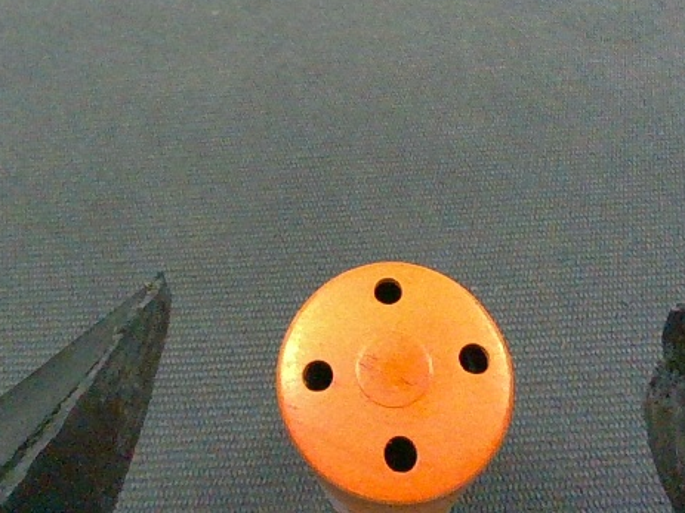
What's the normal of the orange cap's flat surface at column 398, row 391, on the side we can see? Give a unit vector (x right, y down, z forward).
x=0.00, y=-0.51, z=-0.86
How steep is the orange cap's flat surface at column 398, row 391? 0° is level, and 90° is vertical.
3 deg.
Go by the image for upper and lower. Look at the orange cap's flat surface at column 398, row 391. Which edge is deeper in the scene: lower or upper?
Upper.
